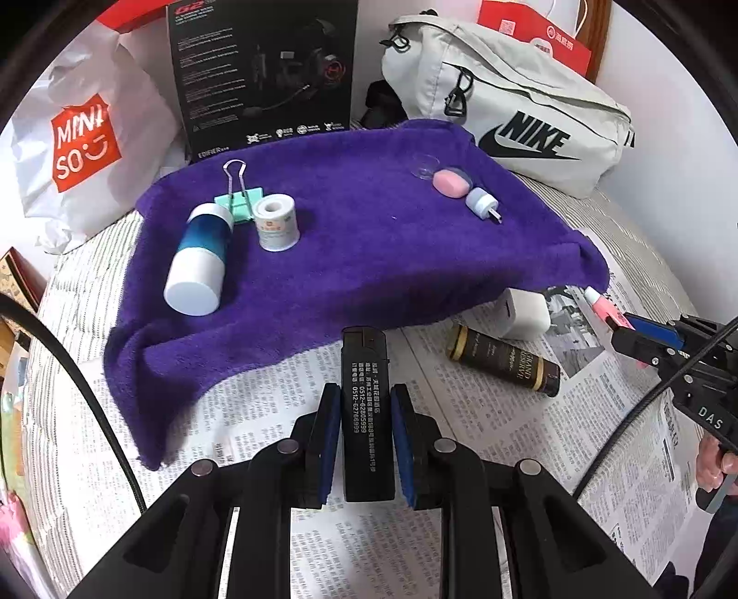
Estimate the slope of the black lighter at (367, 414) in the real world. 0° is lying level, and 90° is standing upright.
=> 0°
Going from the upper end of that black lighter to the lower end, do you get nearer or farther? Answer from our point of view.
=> nearer
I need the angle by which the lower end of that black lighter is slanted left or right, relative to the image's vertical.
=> right by 1°
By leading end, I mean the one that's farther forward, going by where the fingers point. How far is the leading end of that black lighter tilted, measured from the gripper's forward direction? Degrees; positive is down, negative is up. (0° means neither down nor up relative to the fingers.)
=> -44
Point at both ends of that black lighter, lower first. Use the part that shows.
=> (368, 502) and (365, 326)
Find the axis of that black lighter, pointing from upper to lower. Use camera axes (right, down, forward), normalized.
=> x=0.02, y=0.82, z=-0.57
